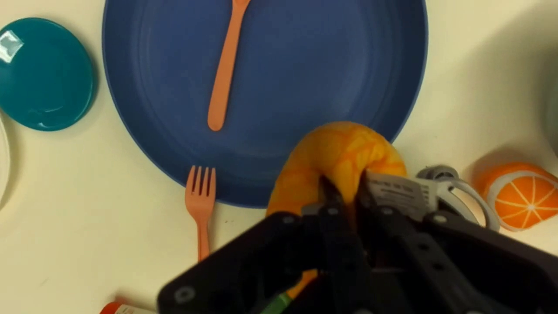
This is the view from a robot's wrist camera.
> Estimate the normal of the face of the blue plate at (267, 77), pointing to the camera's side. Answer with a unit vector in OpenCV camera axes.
[-0.08, 0.13, -0.99]
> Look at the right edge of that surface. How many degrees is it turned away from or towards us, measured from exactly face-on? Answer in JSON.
{"direction": "towards", "degrees": 7}
